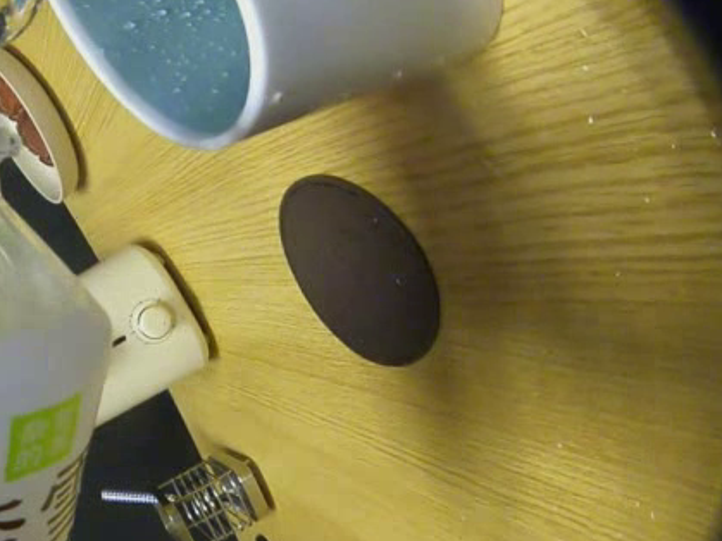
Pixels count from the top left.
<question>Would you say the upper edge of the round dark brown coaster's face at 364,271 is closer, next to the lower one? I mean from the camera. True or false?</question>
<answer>true</answer>
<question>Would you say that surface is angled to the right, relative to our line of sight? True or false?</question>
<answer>false</answer>
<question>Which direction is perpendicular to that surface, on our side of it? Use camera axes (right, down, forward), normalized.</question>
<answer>(-0.63, 0.46, -0.62)</answer>
